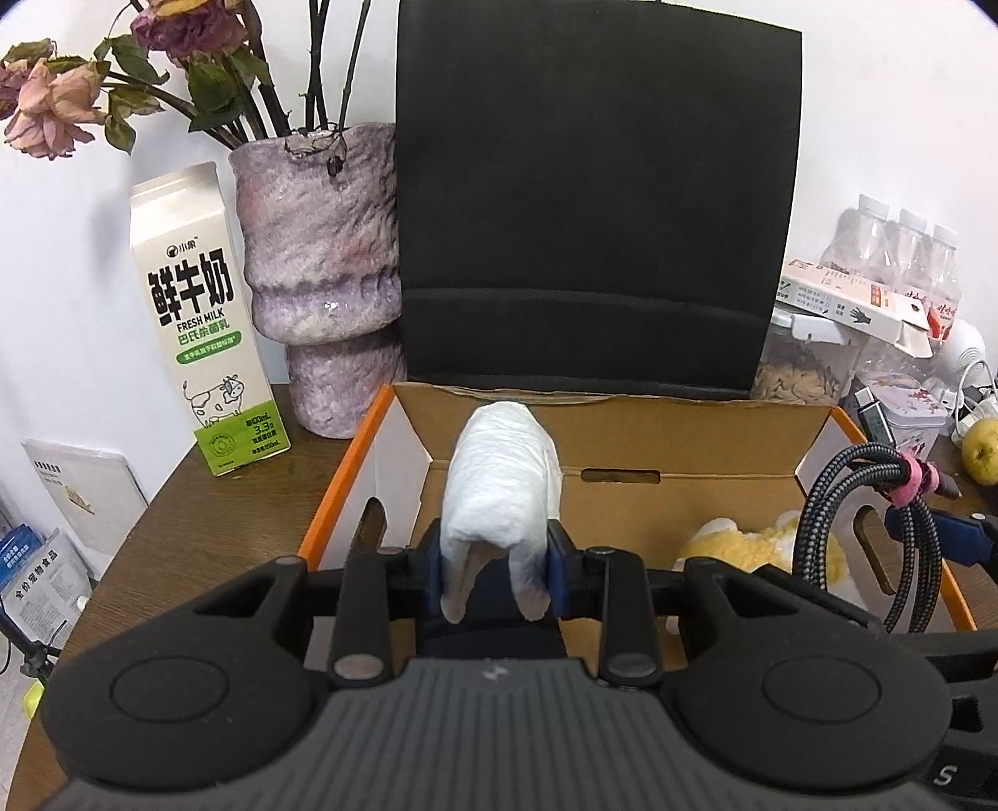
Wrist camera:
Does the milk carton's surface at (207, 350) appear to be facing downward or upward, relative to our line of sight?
Down.
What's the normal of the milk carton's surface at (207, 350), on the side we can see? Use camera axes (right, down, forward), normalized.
[0.56, 0.44, -0.70]
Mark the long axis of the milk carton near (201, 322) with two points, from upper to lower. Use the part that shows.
(167, 174) and (253, 466)
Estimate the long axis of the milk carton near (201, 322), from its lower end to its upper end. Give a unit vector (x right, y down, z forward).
[-0.05, -0.85, -0.53]
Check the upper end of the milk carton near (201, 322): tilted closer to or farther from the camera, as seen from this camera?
Closer.
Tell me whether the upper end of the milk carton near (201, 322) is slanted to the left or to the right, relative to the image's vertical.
Left.
